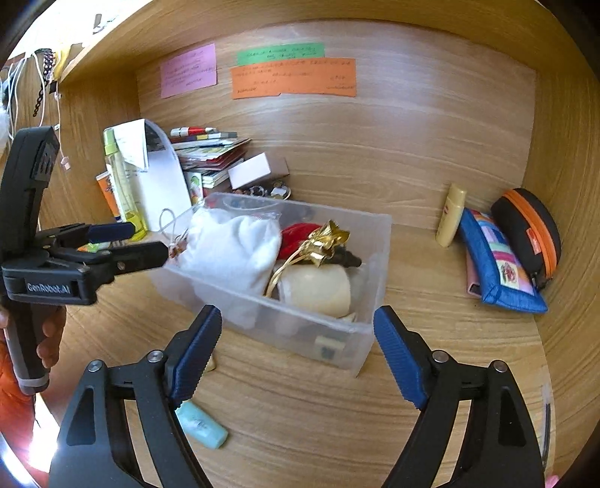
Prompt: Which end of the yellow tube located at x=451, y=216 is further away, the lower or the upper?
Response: lower

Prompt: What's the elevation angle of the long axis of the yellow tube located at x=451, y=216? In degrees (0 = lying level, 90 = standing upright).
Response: 89°

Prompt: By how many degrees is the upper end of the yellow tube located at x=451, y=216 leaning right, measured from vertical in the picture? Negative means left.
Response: 18

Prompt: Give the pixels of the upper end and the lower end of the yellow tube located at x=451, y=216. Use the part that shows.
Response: x=460, y=185 and x=440, y=246

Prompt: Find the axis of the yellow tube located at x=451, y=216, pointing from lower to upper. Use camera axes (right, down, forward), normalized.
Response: (-0.03, -0.80, -0.60)

